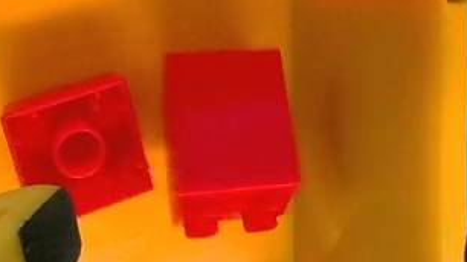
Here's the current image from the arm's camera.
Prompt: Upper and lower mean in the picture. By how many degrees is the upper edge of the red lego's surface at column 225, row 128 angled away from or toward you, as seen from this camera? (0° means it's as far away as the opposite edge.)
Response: 16 degrees away from me

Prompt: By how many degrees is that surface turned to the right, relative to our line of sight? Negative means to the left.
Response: 7

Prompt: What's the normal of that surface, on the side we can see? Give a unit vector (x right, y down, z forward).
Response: [0.13, -0.26, -0.96]

